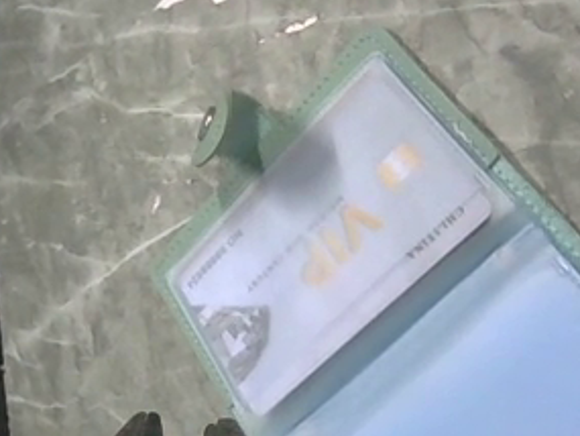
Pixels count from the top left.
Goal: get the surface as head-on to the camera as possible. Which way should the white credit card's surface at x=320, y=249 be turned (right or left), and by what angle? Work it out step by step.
Normal (right, down, forward): (-0.55, -0.20, -0.81)
Result: turn it 32° right
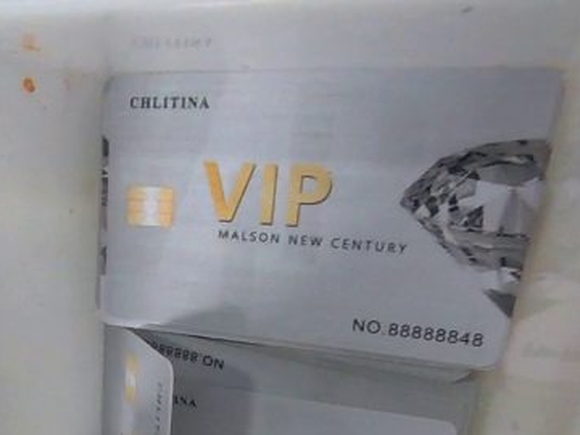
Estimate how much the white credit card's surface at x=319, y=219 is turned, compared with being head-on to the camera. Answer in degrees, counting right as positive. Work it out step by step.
Normal (right, down, forward): (-0.18, 0.00, -0.98)
Result: -8
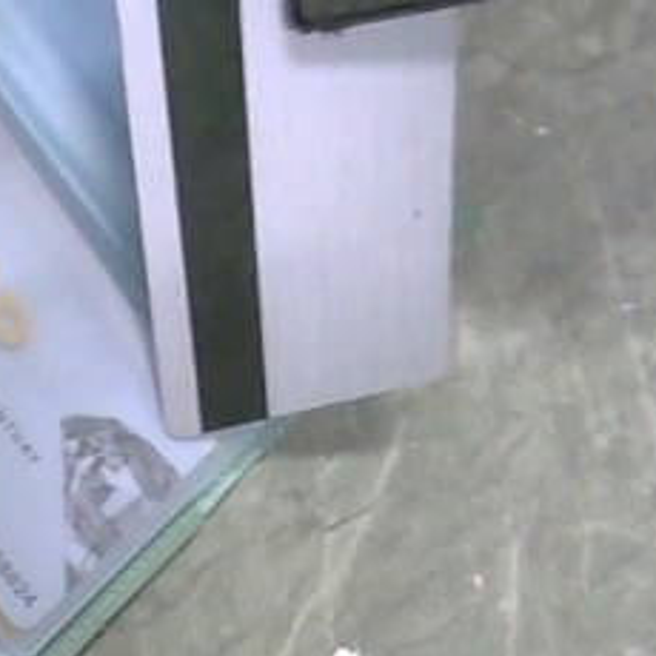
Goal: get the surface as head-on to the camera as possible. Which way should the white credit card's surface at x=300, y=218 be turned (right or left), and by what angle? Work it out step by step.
Normal (right, down, forward): (0.41, 0.23, -0.88)
Result: turn it 23° left
